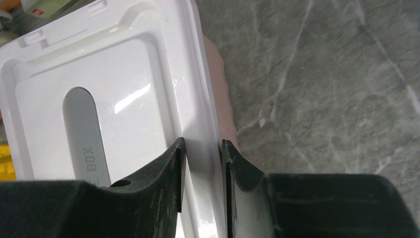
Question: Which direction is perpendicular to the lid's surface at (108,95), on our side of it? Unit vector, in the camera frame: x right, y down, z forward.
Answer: (-0.35, 0.08, -0.93)

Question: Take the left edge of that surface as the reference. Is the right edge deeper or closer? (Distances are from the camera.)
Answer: closer

